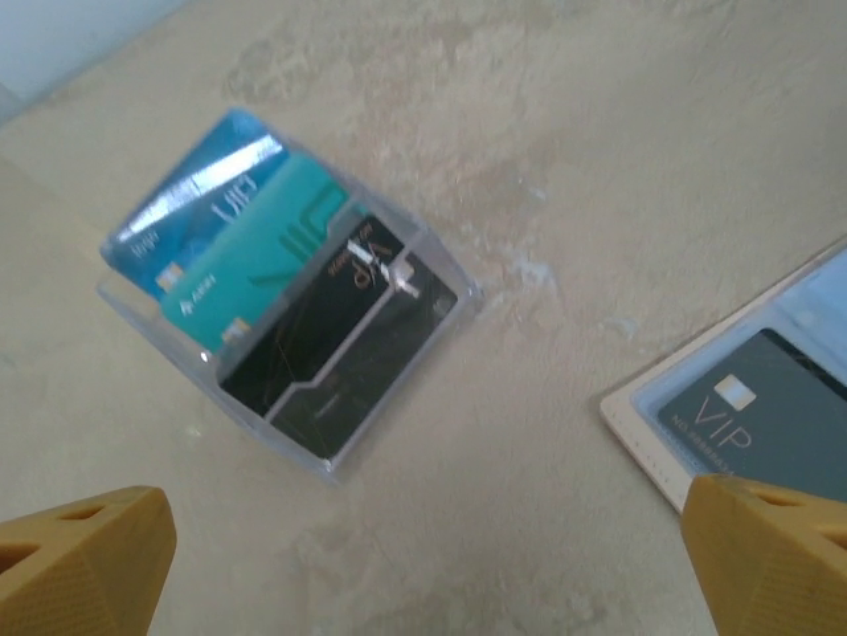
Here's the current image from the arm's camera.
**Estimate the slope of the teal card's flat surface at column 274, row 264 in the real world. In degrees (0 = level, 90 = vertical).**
39°.

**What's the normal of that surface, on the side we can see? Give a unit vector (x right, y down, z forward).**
x=0.25, y=-0.02, z=-0.97

